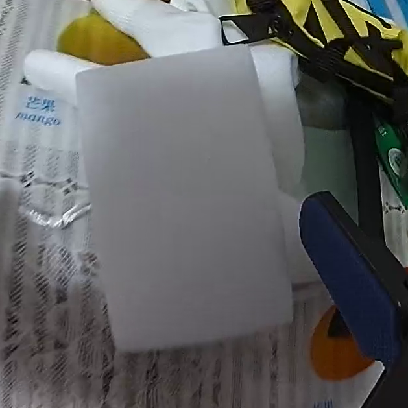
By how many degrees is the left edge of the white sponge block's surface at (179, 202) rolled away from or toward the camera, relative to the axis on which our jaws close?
Away by 6 degrees
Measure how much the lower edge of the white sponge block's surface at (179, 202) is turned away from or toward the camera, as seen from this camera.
Away by 5 degrees
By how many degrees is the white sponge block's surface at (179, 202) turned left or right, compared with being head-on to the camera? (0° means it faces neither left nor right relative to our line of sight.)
Right by 1 degree
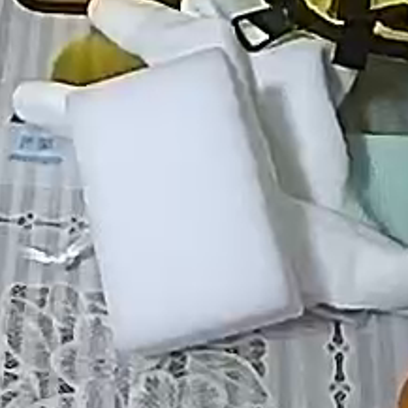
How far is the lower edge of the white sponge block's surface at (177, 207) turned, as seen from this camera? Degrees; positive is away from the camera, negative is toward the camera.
-11
